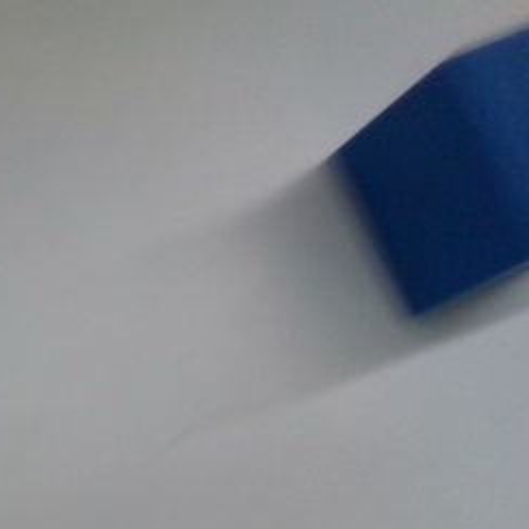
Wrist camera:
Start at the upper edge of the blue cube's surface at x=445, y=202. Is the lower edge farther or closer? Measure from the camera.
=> Farther.
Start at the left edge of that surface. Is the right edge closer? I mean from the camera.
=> Yep.
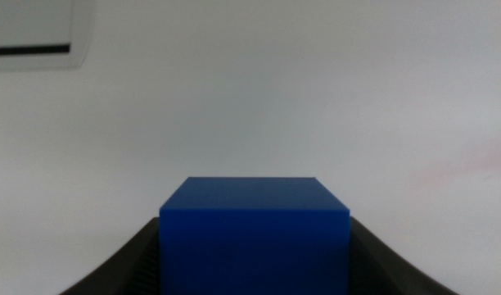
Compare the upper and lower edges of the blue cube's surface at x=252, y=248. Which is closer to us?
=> The upper edge.
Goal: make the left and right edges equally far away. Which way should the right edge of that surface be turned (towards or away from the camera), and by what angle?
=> Turn it 5 degrees towards the camera.
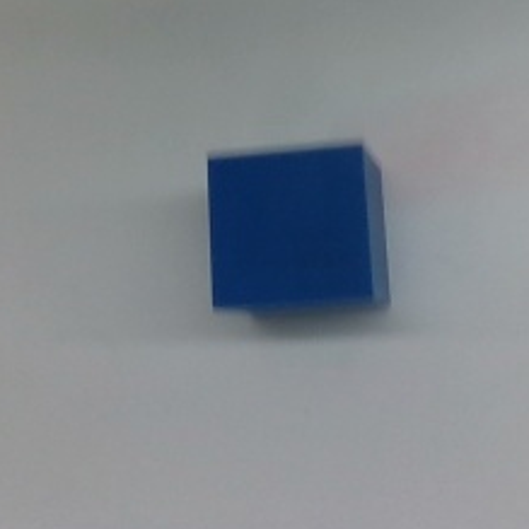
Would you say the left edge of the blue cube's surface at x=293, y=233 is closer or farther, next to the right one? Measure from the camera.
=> Farther.
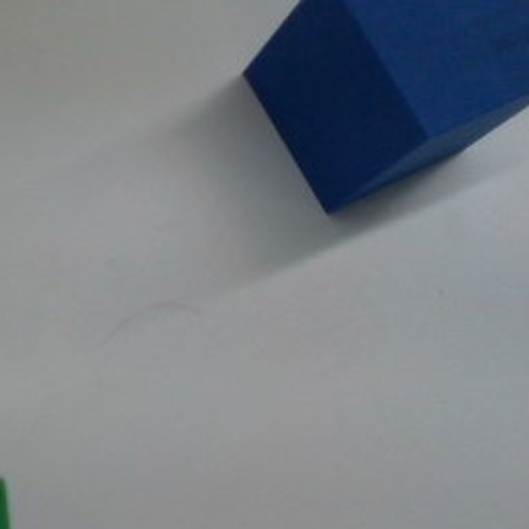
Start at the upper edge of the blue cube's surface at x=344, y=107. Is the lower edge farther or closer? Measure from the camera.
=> Farther.
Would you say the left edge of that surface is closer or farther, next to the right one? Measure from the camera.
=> Farther.
